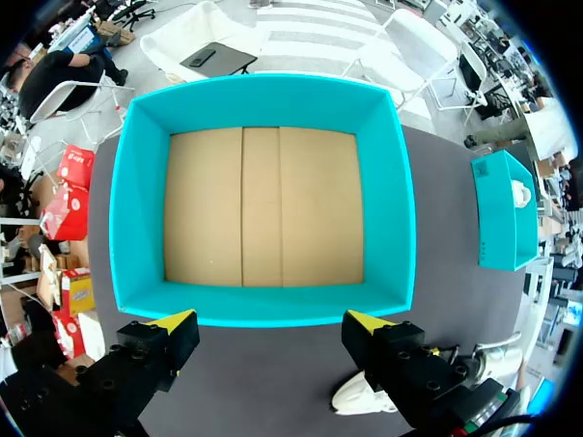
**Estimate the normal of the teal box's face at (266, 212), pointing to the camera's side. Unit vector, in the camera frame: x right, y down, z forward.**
x=0.11, y=-0.08, z=-0.99

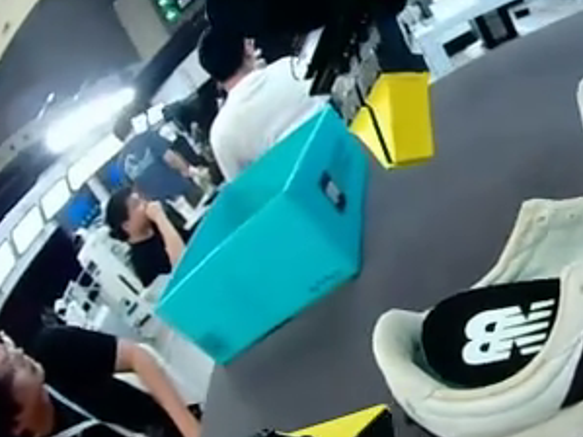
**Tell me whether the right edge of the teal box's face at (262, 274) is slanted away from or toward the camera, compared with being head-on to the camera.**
Toward the camera

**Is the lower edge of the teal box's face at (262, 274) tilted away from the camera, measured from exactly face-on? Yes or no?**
Yes

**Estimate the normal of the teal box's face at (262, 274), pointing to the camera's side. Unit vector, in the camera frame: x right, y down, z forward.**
x=-0.15, y=0.51, z=-0.84

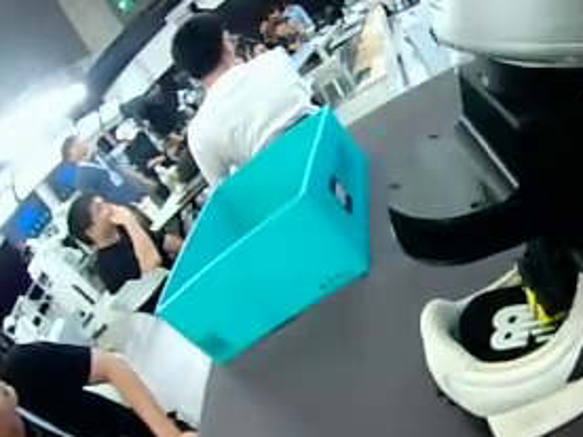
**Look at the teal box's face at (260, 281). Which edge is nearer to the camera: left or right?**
The right edge

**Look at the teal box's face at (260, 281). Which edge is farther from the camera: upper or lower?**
The lower edge

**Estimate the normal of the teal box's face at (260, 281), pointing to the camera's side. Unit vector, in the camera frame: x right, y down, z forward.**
x=-0.09, y=0.52, z=-0.85

